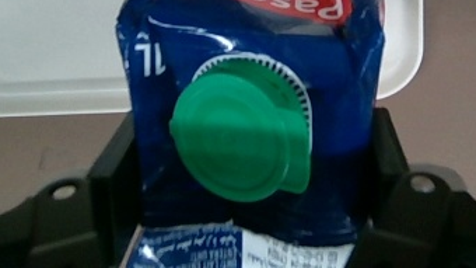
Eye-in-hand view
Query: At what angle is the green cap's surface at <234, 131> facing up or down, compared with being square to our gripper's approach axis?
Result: Down by 7 degrees
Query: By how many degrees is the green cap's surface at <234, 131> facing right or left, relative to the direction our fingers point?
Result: Left by 9 degrees
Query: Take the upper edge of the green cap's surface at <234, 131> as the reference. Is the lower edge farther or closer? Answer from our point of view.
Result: Farther
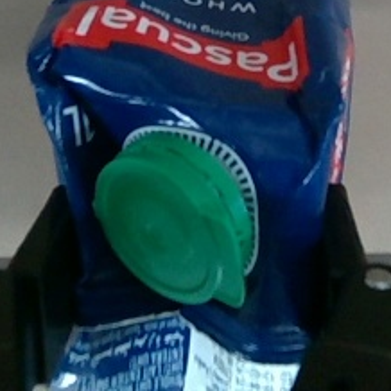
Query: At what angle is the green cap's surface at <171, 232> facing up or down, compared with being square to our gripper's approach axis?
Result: Down by 12 degrees
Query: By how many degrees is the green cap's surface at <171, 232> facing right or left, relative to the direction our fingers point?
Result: Left by 20 degrees
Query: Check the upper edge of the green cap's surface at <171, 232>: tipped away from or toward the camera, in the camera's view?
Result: Toward the camera
